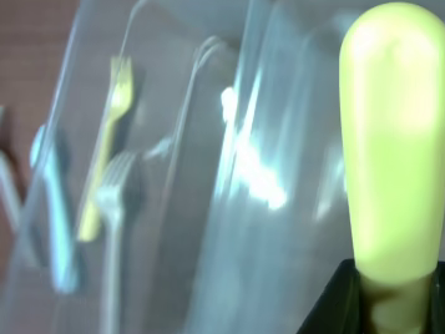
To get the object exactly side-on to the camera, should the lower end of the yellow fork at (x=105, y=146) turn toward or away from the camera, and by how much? turn it toward the camera by 2°
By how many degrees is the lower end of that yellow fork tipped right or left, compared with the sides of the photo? left by 15°
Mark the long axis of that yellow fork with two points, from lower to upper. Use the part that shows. (x=79, y=241) and (x=129, y=58)
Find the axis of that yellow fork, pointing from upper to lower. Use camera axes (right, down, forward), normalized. x=-0.20, y=0.98, z=0.03
